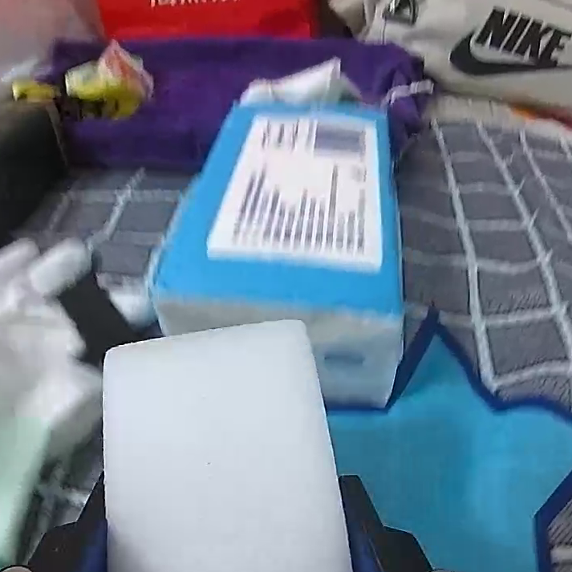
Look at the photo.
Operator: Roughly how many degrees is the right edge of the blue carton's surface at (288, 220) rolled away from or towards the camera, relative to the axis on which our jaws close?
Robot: Towards the camera by 6°
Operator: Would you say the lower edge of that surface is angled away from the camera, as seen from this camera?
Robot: No
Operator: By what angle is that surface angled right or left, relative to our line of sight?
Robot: Left by 2°
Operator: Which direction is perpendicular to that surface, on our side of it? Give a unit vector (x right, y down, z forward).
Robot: (-0.02, -0.69, -0.72)
